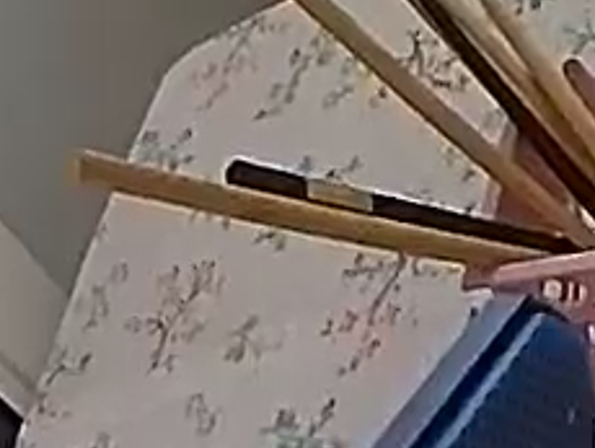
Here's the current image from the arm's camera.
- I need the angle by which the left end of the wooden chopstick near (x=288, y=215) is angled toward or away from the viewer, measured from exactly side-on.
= 25 deg toward
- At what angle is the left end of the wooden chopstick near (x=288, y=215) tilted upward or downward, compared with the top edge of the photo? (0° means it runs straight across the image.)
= 12 deg up
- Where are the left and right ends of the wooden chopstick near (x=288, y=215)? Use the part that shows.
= (x=72, y=166) and (x=508, y=257)
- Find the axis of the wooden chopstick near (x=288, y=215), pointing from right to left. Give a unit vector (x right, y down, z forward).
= x=-0.89, y=-0.15, z=-0.42
